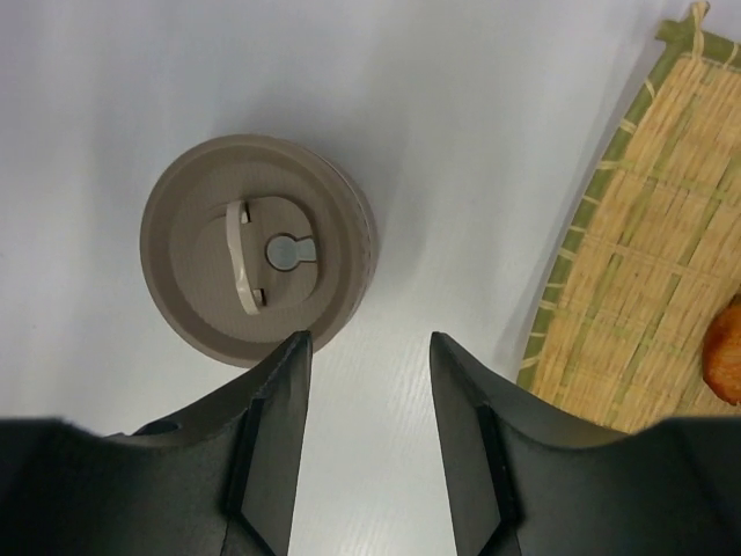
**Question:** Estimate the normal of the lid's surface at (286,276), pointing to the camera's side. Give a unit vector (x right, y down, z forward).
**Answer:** [-0.23, 0.19, -0.95]

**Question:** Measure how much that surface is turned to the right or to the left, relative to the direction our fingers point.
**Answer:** 16 degrees left.

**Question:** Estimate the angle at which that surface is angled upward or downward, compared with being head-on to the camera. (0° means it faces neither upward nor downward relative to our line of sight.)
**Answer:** 12 degrees down.

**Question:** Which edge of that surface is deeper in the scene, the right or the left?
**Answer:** Left.

